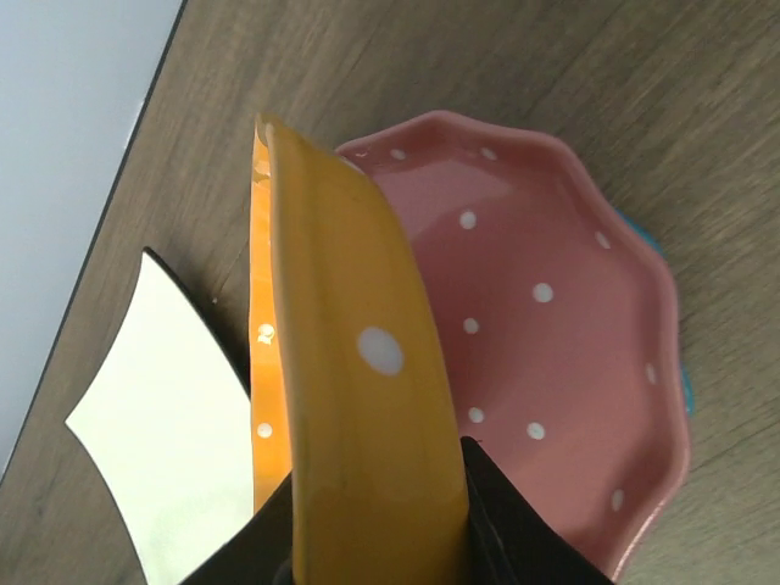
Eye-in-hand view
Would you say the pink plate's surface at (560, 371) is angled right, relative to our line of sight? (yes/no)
No.
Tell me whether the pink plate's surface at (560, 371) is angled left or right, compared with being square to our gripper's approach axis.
Left.
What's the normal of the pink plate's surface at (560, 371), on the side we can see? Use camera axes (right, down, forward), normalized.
[-0.62, -0.01, -0.78]
